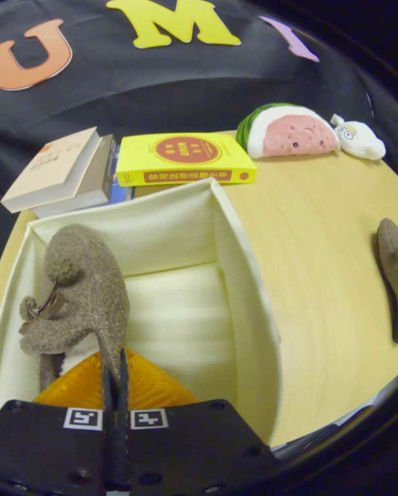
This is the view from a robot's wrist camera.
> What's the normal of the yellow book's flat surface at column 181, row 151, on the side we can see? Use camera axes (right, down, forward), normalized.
x=0.14, y=-0.55, z=-0.82
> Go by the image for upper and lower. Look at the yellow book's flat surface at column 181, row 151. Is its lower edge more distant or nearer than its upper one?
Nearer.
